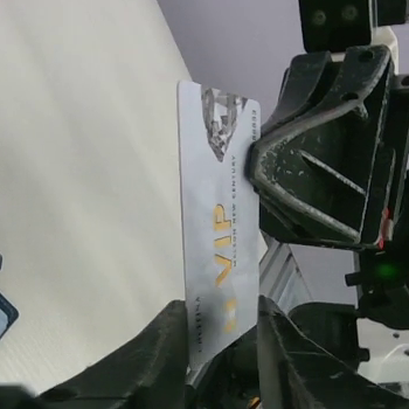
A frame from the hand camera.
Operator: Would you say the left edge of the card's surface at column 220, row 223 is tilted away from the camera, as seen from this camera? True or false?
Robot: False.
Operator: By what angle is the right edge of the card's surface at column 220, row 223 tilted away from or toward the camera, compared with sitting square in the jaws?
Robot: Away from the camera by 59°.
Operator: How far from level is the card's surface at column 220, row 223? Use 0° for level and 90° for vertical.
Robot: 20°.
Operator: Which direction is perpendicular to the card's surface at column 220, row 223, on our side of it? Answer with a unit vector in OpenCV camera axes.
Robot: [0.83, 0.02, -0.56]
